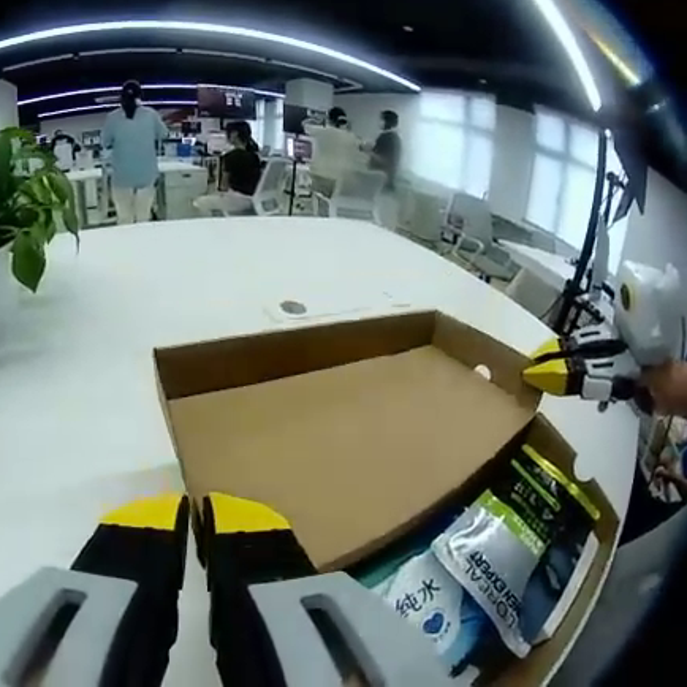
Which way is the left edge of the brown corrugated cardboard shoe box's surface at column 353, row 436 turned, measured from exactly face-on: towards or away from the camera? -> towards
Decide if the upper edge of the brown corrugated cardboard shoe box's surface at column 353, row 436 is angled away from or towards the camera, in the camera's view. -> away
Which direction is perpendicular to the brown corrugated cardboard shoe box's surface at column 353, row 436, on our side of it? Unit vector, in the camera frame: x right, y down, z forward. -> (0.18, -0.88, -0.44)
